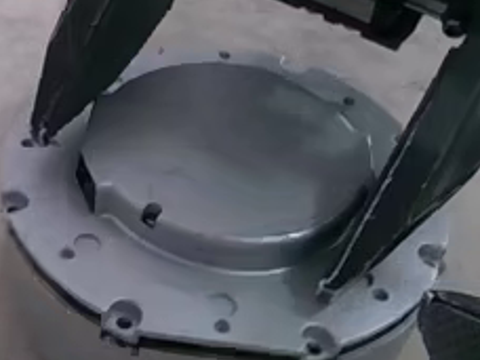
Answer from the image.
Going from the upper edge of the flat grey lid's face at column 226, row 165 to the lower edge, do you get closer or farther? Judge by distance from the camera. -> Closer
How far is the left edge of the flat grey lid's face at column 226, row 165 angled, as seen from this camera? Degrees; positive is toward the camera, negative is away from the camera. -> 7
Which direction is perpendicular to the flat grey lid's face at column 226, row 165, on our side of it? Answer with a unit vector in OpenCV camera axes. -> (0.09, -0.73, -0.67)
